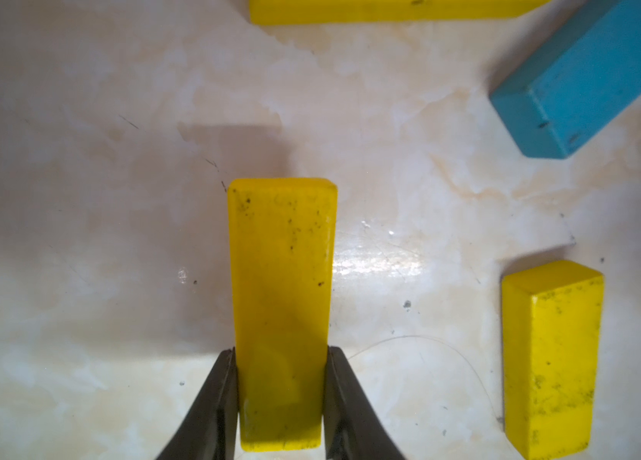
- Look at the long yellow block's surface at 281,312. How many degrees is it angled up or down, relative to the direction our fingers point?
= Up by 11 degrees.
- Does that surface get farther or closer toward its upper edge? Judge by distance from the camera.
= Closer.
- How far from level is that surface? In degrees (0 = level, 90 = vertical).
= 1 degree.
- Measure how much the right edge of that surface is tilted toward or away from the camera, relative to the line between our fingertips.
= Away from the camera by 3 degrees.
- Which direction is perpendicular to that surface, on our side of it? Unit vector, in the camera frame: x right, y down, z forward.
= x=0.21, y=0.30, z=-0.93
